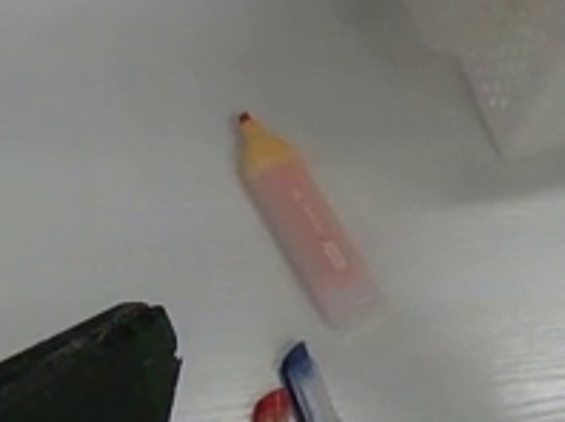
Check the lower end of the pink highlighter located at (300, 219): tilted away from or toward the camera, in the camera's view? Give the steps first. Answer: Ends: lower (360, 321); upper (239, 116)
Axis, upper to lower (right, down, forward): x=0.46, y=0.81, z=-0.37
Result: Toward the camera
